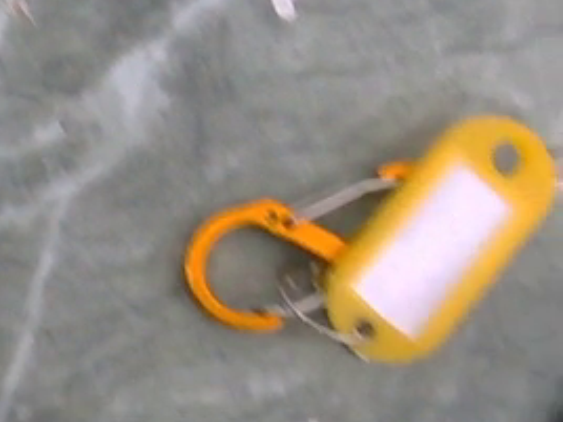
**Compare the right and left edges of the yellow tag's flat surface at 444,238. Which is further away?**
The right edge.

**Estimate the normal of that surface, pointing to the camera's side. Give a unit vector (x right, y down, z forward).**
x=0.42, y=-0.08, z=-0.90

